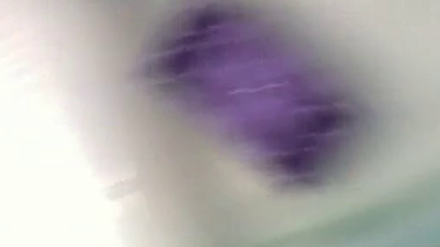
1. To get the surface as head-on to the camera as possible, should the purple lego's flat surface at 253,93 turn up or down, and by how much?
turn it 5 degrees down
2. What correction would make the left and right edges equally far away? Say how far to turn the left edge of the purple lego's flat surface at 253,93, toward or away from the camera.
turn it 12 degrees toward the camera
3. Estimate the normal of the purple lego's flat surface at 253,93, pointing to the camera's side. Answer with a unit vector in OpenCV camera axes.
(-0.24, -0.05, -0.97)
